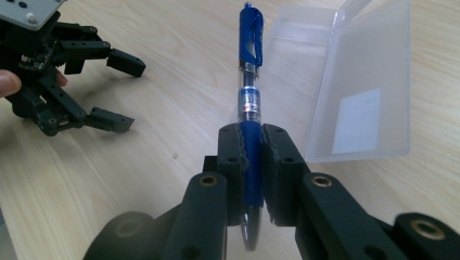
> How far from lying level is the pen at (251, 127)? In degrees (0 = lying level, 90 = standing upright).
9°
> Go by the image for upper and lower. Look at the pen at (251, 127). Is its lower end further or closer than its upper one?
closer
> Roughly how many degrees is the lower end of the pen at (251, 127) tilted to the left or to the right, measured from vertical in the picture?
right by 1°
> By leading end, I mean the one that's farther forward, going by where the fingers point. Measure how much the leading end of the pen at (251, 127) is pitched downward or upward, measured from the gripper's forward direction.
up by 50°
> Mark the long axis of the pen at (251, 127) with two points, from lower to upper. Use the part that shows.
(254, 250) and (248, 2)
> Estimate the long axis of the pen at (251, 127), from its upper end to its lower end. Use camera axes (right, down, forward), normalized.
(-0.01, 0.92, -0.39)
